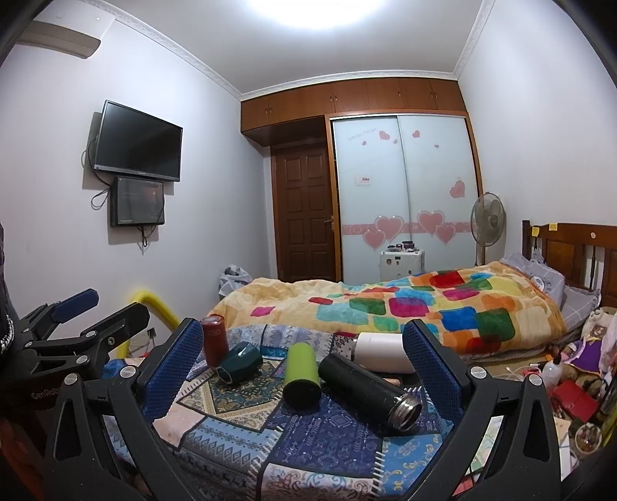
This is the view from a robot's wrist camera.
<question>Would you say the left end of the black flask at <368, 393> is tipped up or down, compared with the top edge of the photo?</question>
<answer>up</answer>
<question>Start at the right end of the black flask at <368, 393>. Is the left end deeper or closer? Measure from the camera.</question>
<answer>deeper</answer>
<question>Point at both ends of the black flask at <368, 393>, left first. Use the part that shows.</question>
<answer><321, 361> and <416, 422></answer>
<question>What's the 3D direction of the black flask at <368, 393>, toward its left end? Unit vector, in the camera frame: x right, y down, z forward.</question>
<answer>[-0.51, -0.04, 0.86]</answer>
